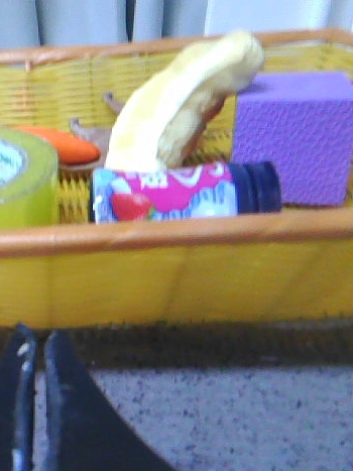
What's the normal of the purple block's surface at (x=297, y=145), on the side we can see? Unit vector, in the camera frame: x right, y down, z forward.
x=-0.10, y=0.49, z=-0.87
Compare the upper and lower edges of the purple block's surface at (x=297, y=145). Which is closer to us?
upper
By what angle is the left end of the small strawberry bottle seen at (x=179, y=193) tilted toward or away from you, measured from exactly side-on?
toward by 9°
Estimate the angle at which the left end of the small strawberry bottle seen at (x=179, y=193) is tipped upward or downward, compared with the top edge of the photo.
down by 4°
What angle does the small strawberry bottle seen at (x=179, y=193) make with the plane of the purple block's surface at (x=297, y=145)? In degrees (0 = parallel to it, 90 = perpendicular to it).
14°
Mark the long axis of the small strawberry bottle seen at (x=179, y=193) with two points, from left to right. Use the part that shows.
(x=89, y=200) and (x=280, y=186)
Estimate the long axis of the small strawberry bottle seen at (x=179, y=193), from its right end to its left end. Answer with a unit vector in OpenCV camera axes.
x=-0.99, y=0.07, z=-0.13
